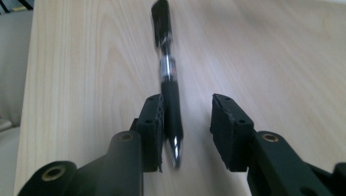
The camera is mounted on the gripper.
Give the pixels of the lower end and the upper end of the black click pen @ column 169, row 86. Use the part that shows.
column 178, row 167 and column 159, row 0
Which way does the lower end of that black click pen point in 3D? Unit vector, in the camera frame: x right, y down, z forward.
[0.11, 0.90, -0.42]
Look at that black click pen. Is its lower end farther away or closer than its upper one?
closer
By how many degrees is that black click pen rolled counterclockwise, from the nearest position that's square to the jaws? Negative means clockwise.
8
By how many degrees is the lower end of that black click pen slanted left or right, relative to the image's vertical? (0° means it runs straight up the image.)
6° right
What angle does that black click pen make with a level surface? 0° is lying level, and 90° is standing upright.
1°
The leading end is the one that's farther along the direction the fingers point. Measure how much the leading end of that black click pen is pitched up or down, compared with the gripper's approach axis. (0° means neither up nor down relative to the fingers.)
47° up
